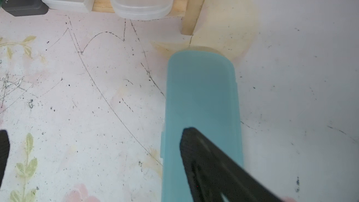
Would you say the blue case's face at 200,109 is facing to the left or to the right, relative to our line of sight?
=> right
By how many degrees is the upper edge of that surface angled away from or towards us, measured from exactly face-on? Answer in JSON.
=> {"direction": "away", "degrees": 6}
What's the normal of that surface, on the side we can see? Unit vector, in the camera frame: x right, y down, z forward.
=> x=0.08, y=-0.12, z=-0.99
